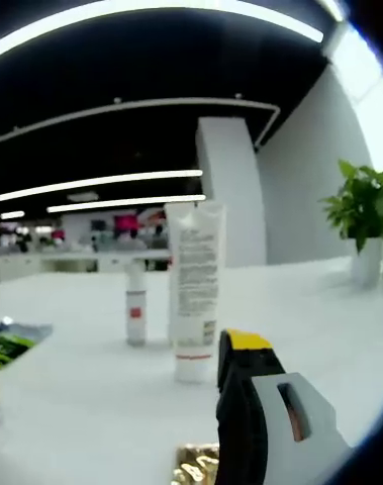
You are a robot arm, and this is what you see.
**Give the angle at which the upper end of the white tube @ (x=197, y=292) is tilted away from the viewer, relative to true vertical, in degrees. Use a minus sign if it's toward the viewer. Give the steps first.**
Ends: upper (x=194, y=202); lower (x=187, y=381)
Axis, lower to upper (right, down, forward): x=-0.04, y=-1.00, z=0.04
Up: x=-0.05, y=-1.00, z=-0.02
Result: 3

